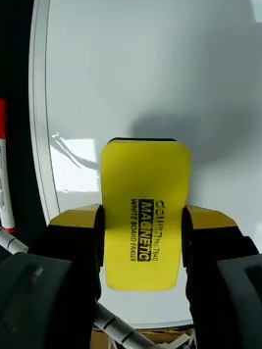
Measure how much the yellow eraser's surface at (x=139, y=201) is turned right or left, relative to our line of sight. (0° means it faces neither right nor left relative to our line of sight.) left by 1 deg
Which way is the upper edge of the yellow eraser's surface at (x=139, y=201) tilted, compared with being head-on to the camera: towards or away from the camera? towards the camera
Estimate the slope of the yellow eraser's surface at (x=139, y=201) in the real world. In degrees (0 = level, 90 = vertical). 7 deg
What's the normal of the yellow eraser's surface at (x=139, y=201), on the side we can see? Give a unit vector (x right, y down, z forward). (-0.05, 0.20, -0.98)
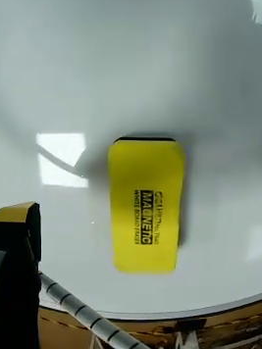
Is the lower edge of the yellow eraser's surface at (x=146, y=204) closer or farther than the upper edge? farther
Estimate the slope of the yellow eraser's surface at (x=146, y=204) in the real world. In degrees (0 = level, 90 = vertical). 1 deg
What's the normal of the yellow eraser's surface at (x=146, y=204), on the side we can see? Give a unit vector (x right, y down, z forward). (-0.06, 0.29, -0.96)
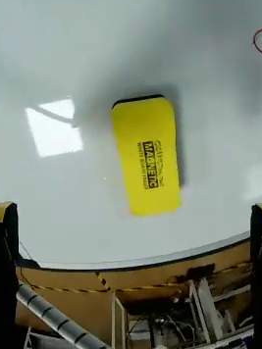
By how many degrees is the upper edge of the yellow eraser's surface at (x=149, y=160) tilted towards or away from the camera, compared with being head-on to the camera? towards the camera by 25 deg
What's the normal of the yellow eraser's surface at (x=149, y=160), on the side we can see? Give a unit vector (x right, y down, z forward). (0.02, 0.49, -0.87)
